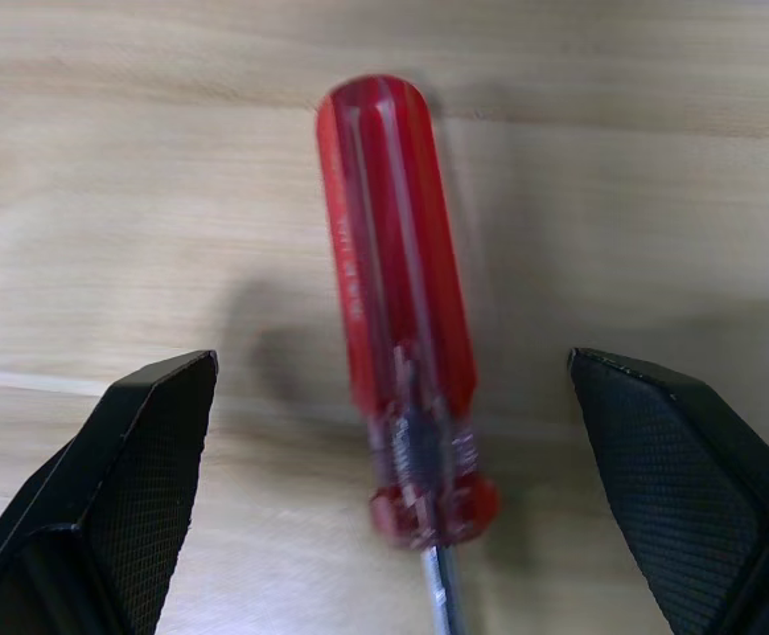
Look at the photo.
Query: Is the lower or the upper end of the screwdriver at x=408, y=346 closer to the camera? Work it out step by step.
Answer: Ends: upper x=361, y=77; lower x=456, y=634
Axis, lower to upper (right, down, forward): [-0.16, -0.96, 0.21]
Result: the lower end
